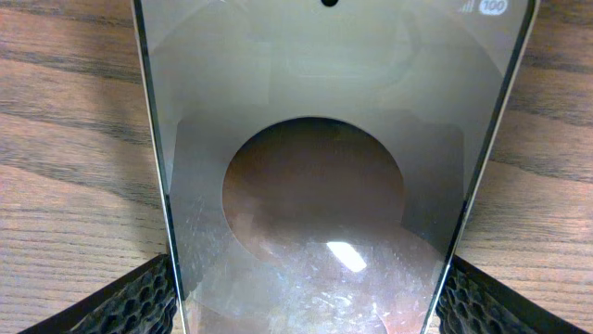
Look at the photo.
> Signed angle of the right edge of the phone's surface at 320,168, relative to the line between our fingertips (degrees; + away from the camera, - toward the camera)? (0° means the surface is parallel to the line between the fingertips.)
0
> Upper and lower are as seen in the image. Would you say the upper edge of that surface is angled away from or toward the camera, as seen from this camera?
toward the camera
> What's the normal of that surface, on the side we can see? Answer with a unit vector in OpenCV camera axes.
(0.00, 0.43, -0.90)
